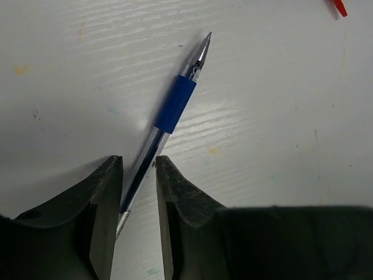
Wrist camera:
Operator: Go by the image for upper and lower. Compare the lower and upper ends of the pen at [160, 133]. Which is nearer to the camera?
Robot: Upper.
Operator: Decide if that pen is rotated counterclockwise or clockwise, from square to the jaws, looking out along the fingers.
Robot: CW.
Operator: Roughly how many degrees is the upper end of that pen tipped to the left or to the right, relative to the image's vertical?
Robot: 27 deg right.
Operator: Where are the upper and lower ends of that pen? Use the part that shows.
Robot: [211, 32] and [109, 234]
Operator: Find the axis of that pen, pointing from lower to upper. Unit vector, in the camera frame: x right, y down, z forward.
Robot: (0.46, -0.88, -0.14)
